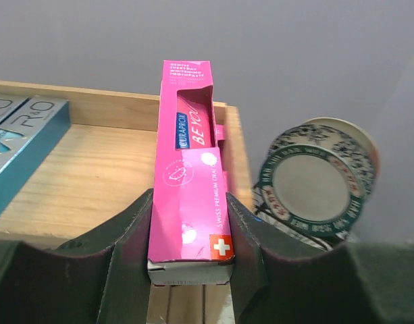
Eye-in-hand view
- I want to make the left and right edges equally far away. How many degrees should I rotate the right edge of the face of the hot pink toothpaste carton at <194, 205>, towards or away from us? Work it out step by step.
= Normal (right, down, forward): x=0.04, y=-0.64, z=-0.77
Result: Turn it 1 degree towards us.
